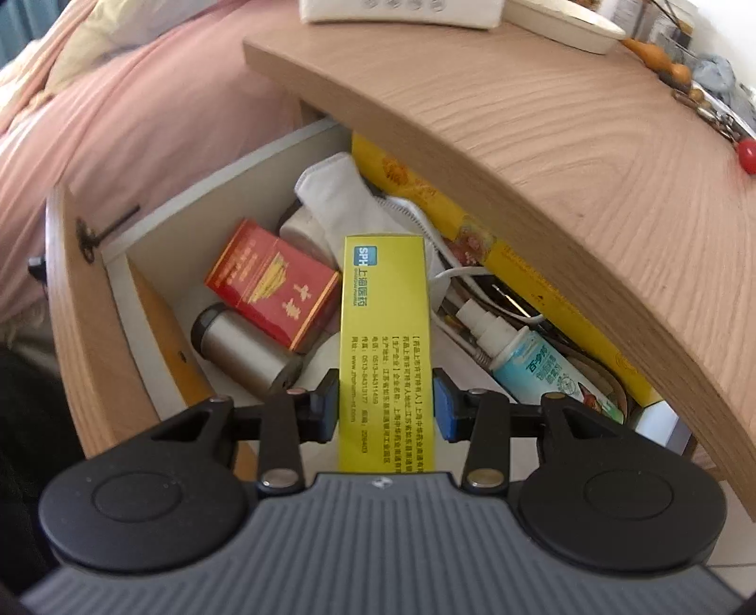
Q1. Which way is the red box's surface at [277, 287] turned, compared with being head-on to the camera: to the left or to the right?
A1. left

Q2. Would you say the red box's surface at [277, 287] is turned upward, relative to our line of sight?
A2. yep

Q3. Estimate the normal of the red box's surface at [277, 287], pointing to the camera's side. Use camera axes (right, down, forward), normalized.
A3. x=-0.19, y=-0.18, z=-0.97

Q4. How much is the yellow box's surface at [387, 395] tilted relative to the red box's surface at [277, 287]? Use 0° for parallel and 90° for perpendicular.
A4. 14°

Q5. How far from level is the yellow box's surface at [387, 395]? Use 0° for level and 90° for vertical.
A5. 7°

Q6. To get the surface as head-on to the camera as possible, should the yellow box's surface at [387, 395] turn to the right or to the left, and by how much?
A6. turn it right by 1°

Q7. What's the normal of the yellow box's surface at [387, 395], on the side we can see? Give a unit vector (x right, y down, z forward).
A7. x=-0.04, y=-0.37, z=-0.93

